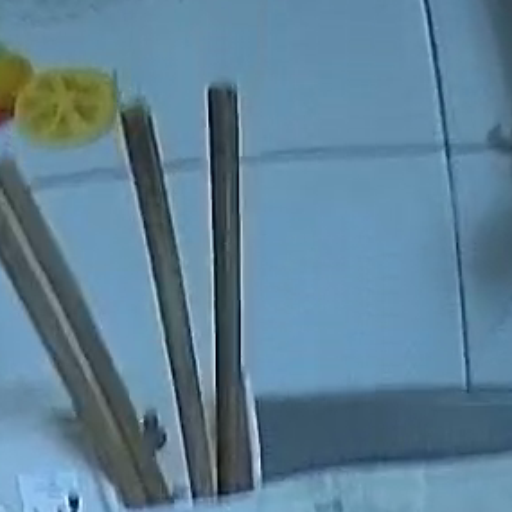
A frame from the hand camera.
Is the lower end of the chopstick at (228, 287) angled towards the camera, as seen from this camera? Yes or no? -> no
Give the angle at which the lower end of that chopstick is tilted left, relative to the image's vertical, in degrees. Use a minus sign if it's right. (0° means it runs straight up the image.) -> -2
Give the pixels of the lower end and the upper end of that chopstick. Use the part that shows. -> (232, 493) and (220, 83)
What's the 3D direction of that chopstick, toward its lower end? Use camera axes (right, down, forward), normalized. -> x=0.00, y=0.90, z=0.44
